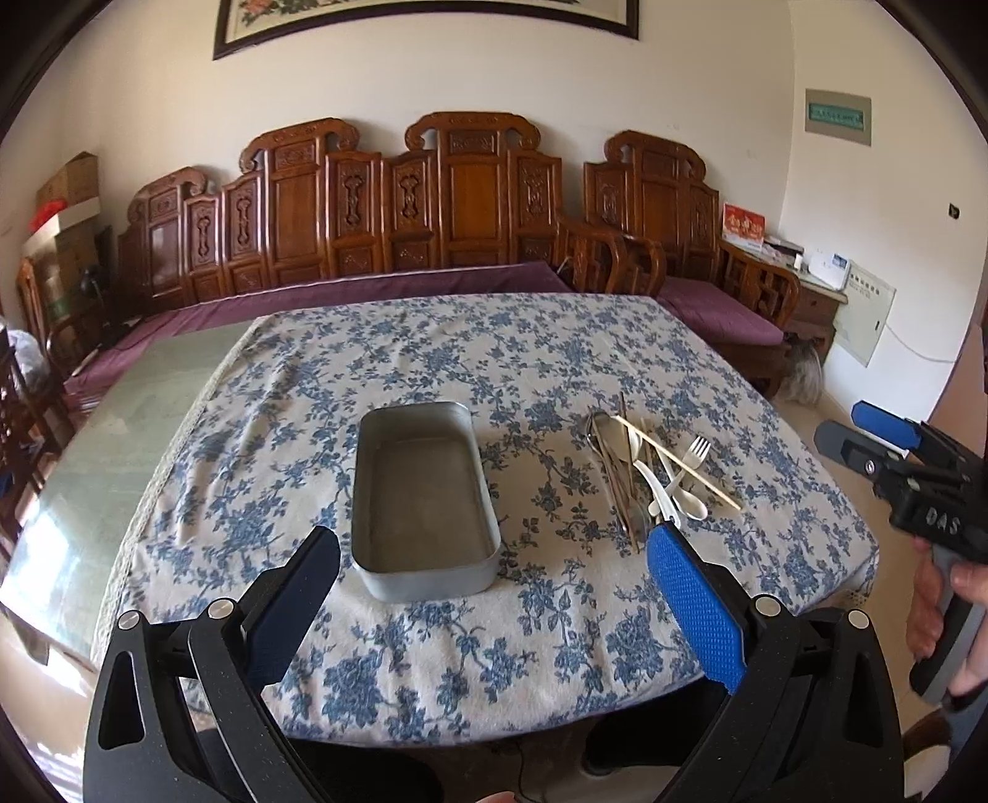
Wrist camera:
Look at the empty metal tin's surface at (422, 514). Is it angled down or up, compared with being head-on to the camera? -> Up
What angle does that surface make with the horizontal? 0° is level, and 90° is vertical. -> 1°
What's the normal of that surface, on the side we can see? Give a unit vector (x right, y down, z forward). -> (0.02, -0.79, -0.61)
